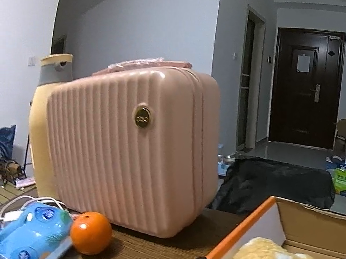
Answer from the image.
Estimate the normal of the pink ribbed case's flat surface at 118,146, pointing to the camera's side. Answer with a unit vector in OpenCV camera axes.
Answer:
(-0.54, 0.14, -0.83)
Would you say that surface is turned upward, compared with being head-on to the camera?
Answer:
nope
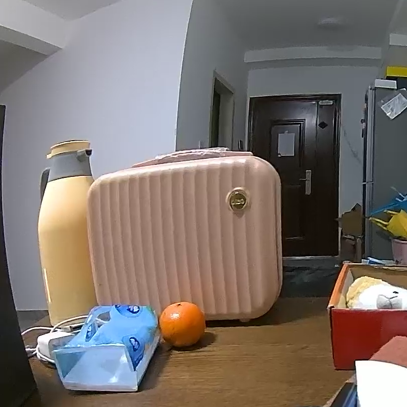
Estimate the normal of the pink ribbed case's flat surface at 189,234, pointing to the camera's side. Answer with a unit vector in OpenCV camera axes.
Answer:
(-0.29, 0.05, -0.96)
